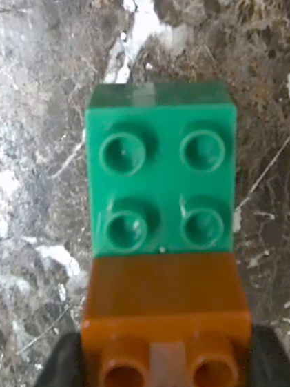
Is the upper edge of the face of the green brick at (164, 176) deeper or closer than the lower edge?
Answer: closer
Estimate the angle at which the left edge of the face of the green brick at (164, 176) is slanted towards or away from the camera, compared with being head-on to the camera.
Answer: towards the camera by 4 degrees
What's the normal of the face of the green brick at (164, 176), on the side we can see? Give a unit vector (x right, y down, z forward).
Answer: x=0.02, y=0.39, z=-0.92
